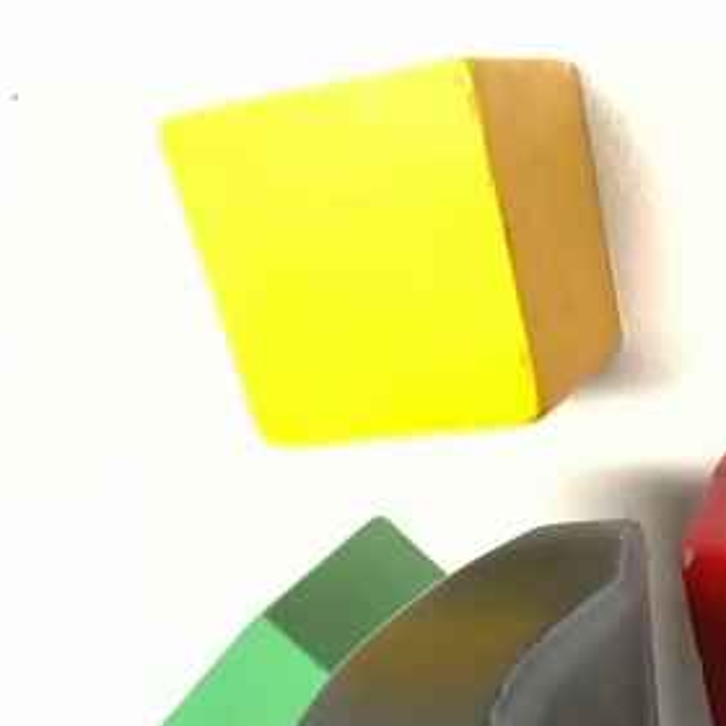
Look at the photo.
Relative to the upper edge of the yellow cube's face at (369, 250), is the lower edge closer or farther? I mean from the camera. farther
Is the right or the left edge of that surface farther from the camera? left
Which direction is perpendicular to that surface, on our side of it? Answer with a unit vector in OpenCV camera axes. (-0.44, 0.25, -0.86)
